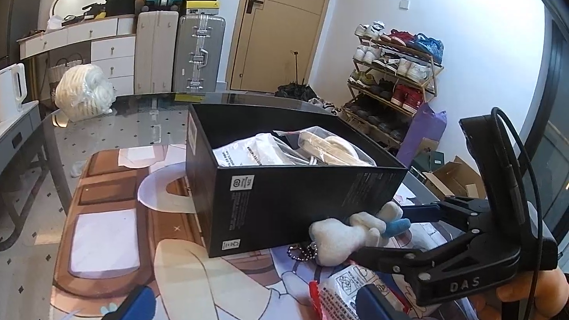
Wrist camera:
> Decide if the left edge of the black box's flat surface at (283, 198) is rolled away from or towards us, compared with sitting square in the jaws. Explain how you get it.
Normal (right, down, forward): x=0.44, y=0.50, z=-0.75
Line between the fingertips: x=0.99, y=0.02, z=0.13
Result: towards
